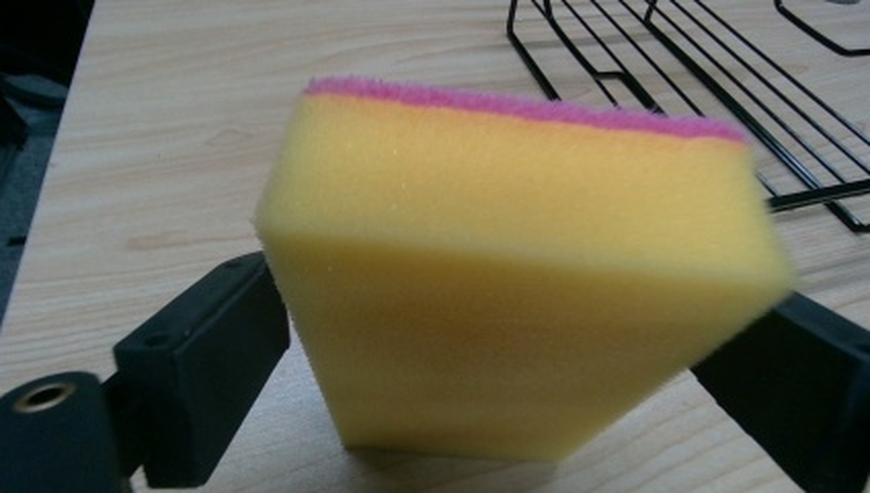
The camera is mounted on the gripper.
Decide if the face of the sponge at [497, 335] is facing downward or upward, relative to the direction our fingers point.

down

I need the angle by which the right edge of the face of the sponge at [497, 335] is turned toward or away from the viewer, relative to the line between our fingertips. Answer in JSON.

{"direction": "toward", "degrees": 3}

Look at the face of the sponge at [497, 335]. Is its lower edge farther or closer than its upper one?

farther

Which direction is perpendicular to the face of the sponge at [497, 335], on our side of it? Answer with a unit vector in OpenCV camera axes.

x=-0.06, y=0.79, z=-0.61

